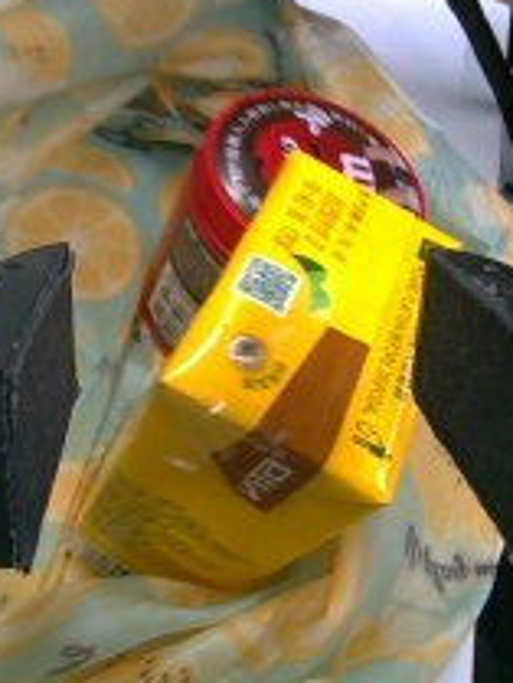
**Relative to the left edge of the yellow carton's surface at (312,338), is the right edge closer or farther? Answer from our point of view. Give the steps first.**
Normal (right, down, forward): [0.37, -0.46, -0.81]
Result: Farther.

